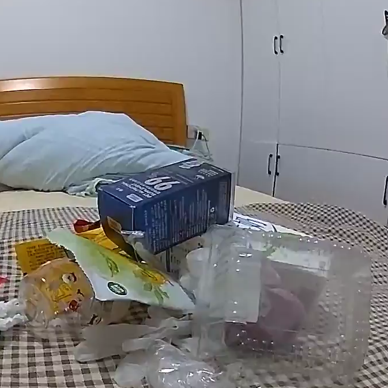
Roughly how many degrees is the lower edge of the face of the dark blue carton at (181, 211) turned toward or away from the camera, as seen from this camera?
5 deg away

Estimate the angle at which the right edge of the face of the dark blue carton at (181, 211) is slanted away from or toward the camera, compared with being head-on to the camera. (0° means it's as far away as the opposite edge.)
51 deg away

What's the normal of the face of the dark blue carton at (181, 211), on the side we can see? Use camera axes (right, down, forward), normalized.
(0.80, 0.03, -0.60)

